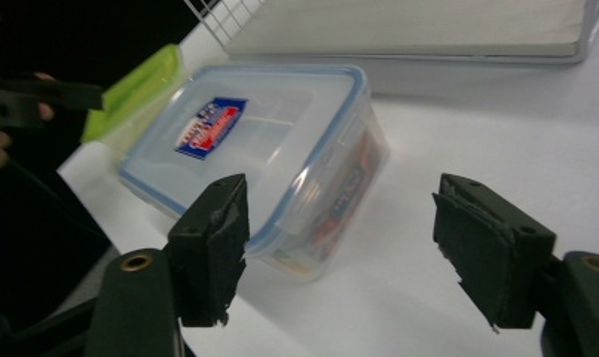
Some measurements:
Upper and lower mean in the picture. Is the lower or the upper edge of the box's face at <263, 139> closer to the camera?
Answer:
The lower edge.
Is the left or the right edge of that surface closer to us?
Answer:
The right edge.
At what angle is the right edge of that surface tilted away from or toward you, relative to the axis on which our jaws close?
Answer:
Toward me by 26°.
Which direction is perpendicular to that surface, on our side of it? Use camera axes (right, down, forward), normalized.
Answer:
[-0.47, -0.52, -0.71]
